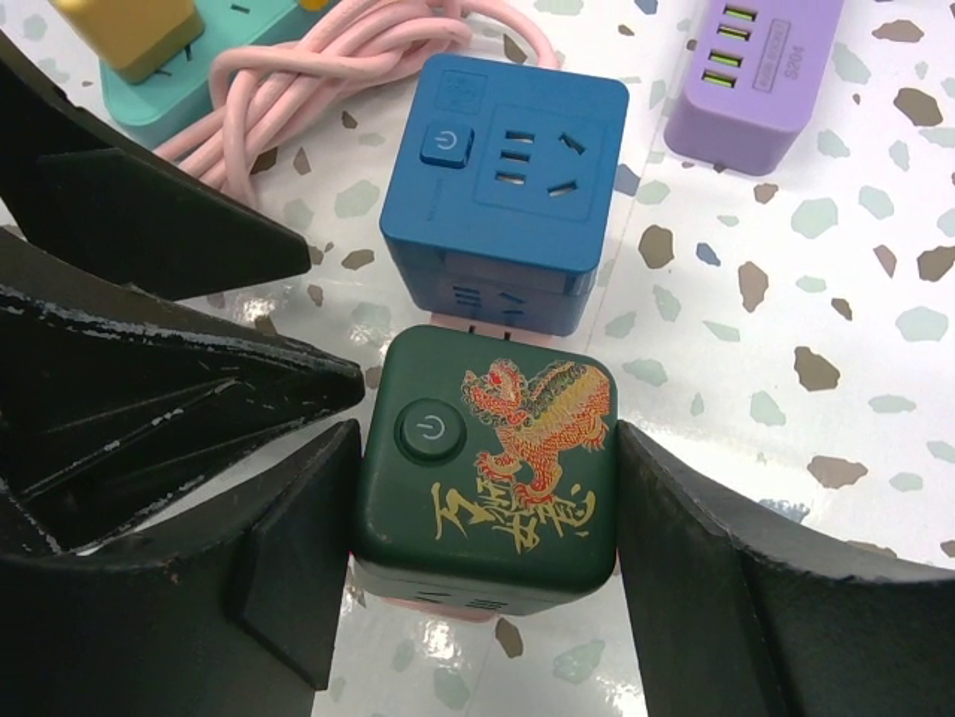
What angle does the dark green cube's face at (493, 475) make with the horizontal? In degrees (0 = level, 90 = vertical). 18°.
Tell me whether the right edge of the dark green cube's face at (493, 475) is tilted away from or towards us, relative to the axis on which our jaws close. Away from us.
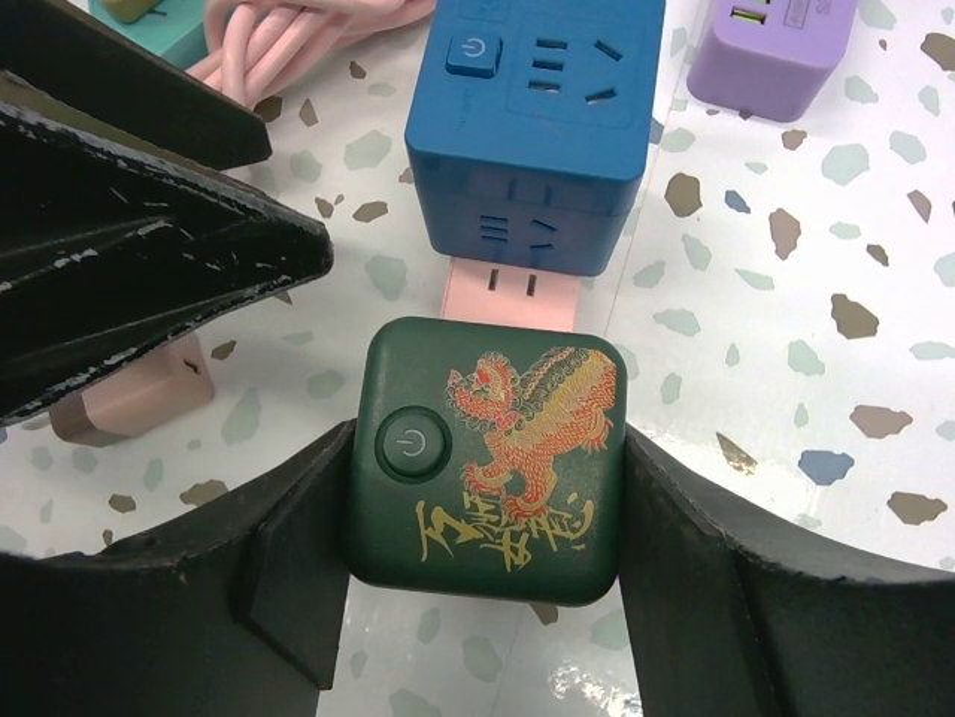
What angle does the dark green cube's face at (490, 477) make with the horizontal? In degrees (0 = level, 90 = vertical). 2°.
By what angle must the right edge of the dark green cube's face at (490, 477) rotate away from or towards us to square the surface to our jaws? Turn it 1° away from us.
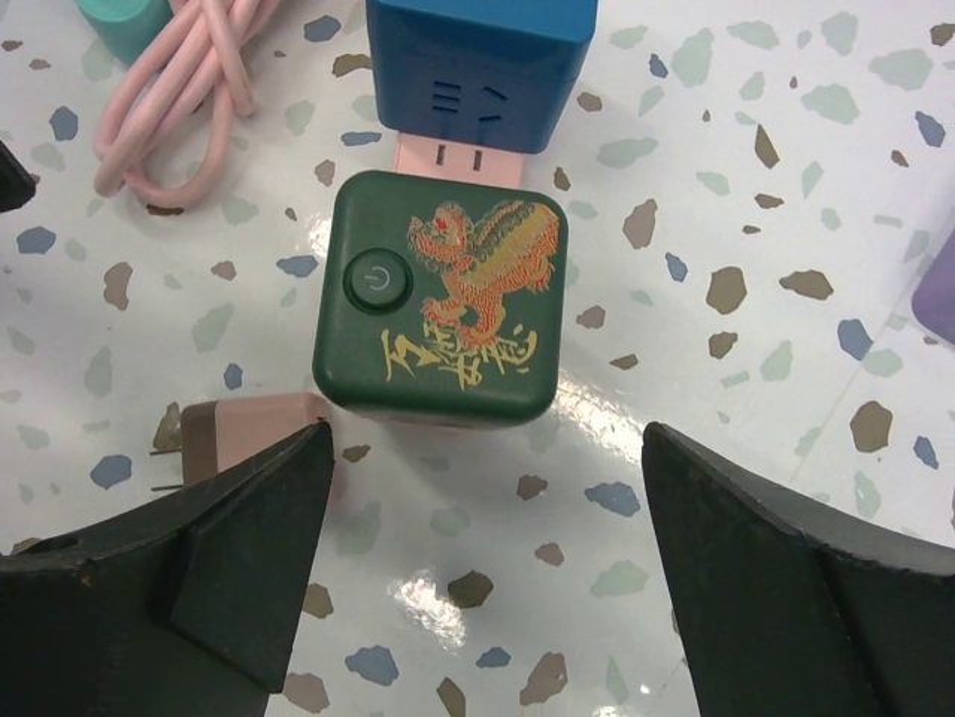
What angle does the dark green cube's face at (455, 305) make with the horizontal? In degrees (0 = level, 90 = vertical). 9°.
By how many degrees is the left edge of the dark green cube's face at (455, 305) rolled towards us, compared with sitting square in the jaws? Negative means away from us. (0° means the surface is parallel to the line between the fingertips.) 7
